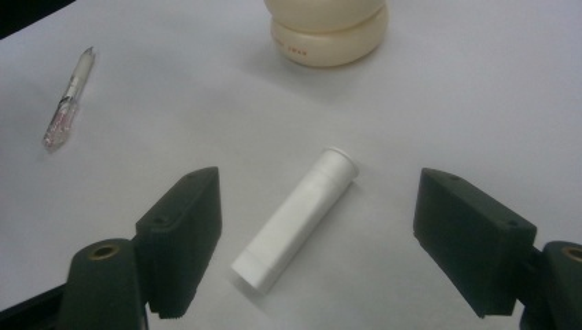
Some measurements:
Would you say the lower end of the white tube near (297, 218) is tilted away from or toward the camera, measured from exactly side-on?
toward the camera
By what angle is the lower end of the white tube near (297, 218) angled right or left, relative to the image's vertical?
38° left
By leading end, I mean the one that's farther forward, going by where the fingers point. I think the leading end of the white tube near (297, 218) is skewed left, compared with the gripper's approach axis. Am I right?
no
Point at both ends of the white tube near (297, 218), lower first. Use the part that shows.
(245, 286) and (346, 154)
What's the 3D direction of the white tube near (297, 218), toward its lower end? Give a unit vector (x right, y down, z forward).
(-0.61, 0.72, -0.33)
